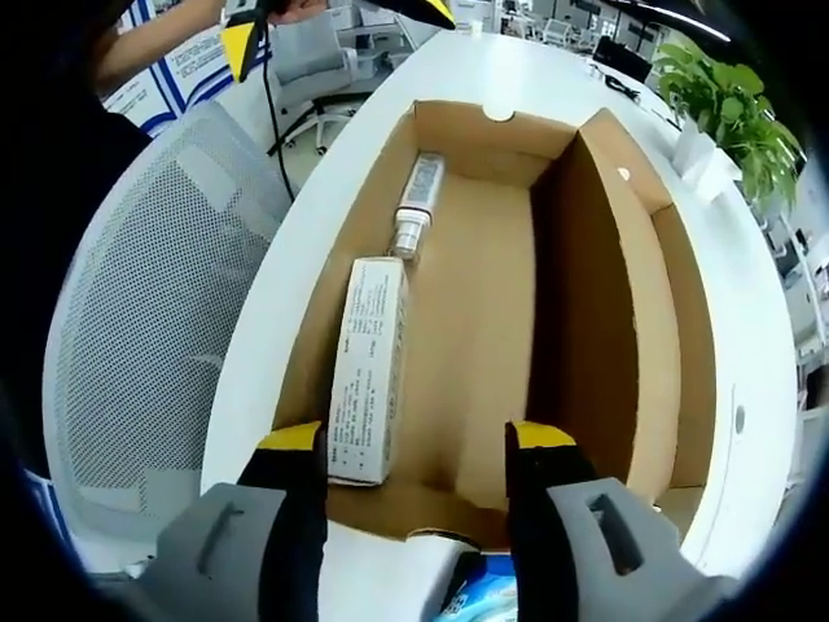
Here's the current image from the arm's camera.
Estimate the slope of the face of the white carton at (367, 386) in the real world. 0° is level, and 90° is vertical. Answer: 4°
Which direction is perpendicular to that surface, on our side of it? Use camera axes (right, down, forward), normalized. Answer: (0.01, -0.38, -0.93)
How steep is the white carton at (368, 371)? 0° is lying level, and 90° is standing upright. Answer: 1°
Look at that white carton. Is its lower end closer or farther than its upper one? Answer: closer
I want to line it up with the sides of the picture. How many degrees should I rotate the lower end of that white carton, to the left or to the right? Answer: turn it right by 7°
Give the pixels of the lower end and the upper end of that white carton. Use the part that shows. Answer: (356, 484) and (385, 256)
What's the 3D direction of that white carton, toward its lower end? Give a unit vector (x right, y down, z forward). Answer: (-0.09, 0.92, -0.37)
